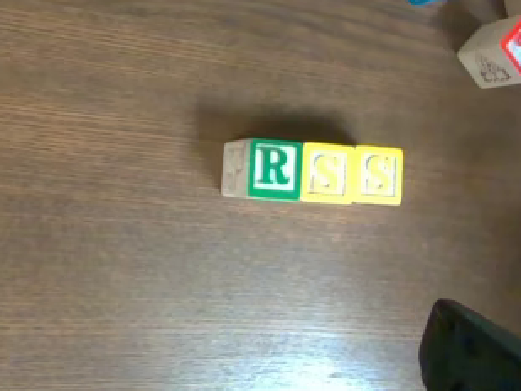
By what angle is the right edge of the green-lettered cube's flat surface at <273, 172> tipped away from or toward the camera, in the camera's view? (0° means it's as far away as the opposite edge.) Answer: Away by 29°
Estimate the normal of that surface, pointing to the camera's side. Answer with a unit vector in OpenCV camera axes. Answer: [0.46, 0.04, -0.89]
